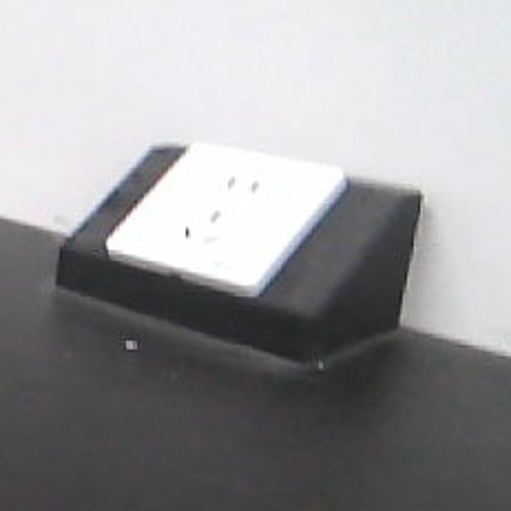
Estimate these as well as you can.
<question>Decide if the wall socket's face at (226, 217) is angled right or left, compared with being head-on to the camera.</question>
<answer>Left.</answer>
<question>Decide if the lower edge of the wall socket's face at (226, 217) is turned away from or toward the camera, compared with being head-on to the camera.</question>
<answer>Toward.</answer>
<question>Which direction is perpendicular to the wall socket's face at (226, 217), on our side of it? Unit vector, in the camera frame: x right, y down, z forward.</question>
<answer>x=-0.14, y=-0.72, z=-0.68</answer>
